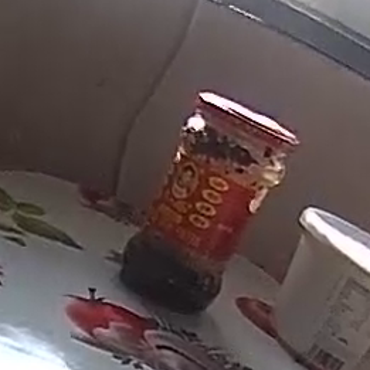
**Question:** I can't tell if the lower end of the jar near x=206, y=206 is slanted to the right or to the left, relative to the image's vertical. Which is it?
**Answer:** Left

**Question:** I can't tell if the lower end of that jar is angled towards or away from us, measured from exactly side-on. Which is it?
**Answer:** Away

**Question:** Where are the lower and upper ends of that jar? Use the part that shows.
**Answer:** x=156, y=303 and x=255, y=111

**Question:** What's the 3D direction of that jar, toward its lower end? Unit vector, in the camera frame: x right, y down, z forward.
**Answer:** x=-0.44, y=0.88, z=0.20

